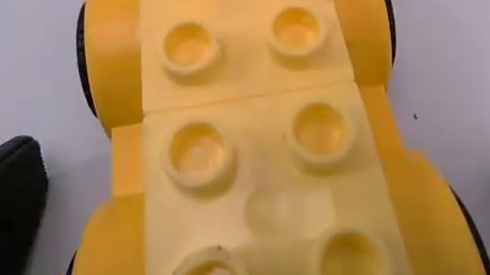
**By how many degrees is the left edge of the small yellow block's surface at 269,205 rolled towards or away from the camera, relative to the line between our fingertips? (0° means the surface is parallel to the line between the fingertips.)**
Away by 1°

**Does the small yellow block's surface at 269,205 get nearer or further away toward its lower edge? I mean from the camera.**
Nearer

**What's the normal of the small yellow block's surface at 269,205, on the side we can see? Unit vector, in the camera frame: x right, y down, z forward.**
x=-0.08, y=-0.31, z=-0.95

